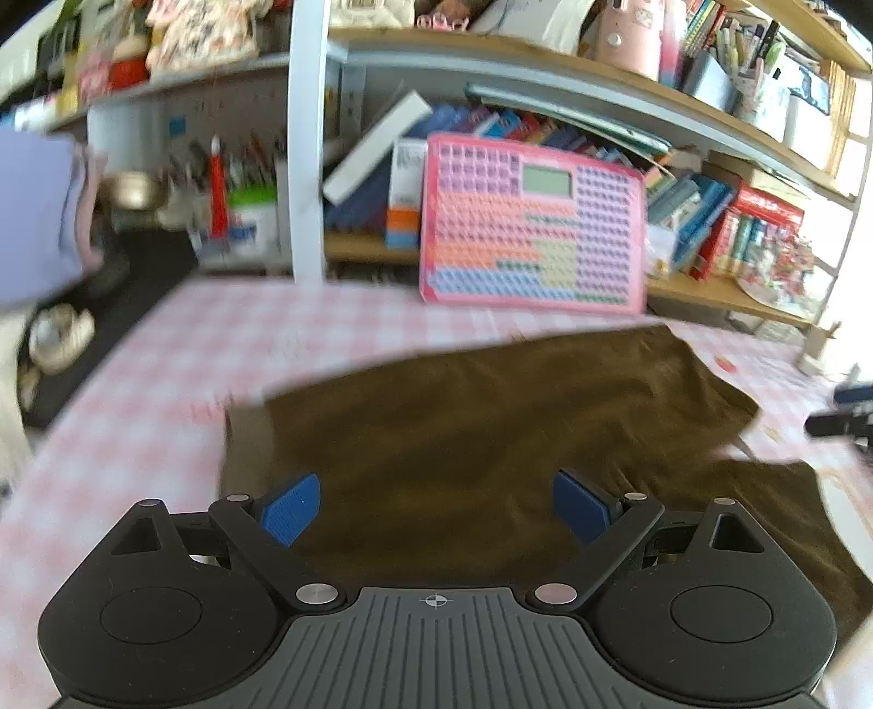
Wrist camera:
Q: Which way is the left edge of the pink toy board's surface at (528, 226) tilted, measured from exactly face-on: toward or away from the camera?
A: toward the camera
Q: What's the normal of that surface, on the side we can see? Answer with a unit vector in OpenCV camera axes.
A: x=0.14, y=0.14, z=-0.98
